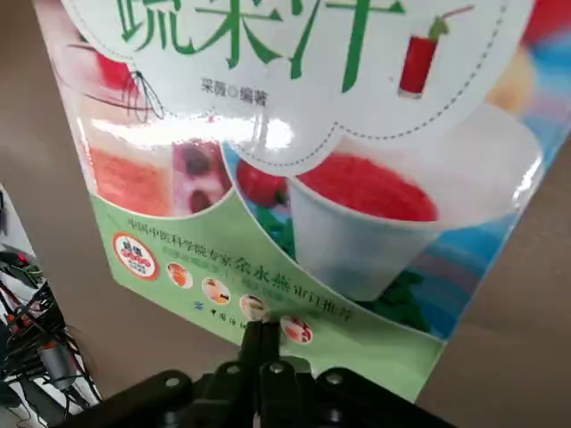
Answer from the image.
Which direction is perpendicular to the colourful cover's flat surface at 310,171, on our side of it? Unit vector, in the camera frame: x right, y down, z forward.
[-0.41, 0.45, -0.80]
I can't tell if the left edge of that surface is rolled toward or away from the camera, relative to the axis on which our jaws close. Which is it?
away from the camera
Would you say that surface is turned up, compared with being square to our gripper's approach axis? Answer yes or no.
no
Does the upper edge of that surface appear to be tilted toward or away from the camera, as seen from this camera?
toward the camera
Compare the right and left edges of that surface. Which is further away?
the left edge
